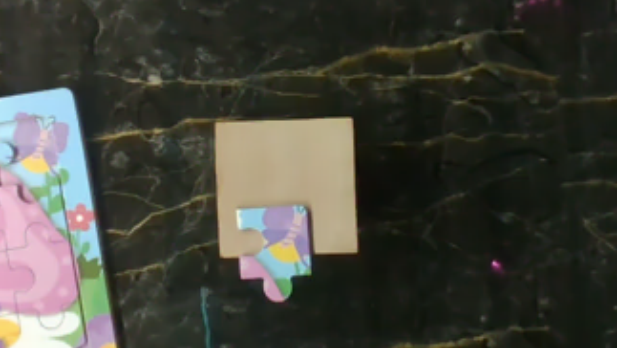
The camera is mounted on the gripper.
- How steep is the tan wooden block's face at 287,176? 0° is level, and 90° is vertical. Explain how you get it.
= Normal (right, down, forward): [0.09, 0.02, -1.00]
Up: [0.07, 0.00, -1.00]
Result: 2°
